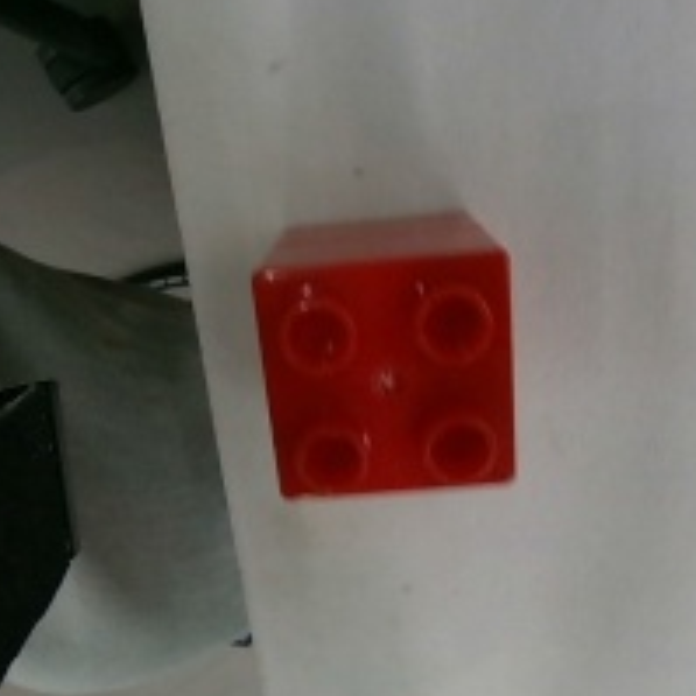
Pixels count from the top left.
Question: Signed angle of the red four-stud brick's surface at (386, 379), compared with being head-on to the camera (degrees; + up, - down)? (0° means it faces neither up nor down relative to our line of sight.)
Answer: -16

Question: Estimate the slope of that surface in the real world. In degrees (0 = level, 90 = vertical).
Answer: 3°

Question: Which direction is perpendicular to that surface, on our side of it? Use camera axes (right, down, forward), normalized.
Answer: (-0.02, 0.24, -0.97)

